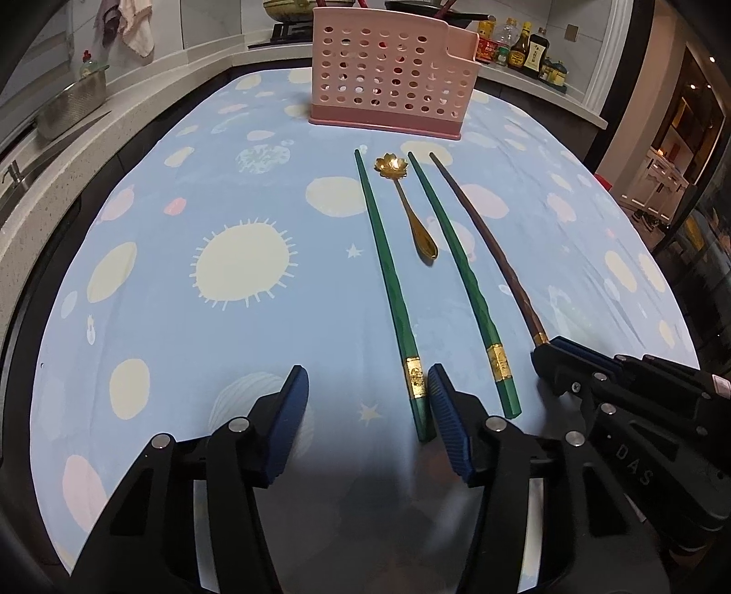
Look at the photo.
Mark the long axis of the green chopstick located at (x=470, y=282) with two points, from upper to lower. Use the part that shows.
(x=409, y=152) and (x=514, y=418)

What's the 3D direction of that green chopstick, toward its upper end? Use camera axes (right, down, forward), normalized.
[-0.13, -0.83, 0.55]

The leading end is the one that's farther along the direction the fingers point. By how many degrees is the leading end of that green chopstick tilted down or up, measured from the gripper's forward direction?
41° up.

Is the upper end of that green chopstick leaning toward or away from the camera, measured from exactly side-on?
Away from the camera.

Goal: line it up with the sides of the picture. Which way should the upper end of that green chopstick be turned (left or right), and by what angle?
Turn it 22° right.

